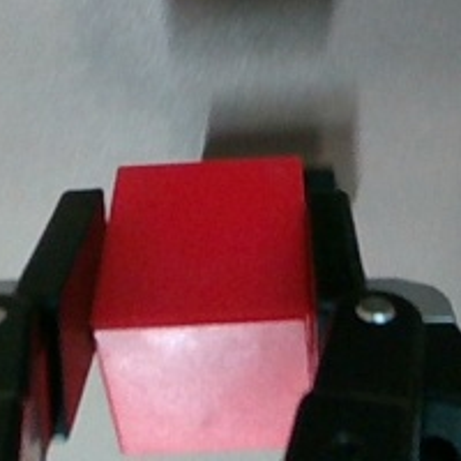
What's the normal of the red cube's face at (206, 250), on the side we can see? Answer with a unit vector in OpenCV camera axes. [-0.07, -0.68, -0.73]
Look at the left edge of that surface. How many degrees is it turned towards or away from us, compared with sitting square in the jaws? 2 degrees away
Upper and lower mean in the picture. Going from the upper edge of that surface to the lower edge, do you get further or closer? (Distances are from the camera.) closer
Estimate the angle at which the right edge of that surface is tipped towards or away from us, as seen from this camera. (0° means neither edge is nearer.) 7 degrees towards
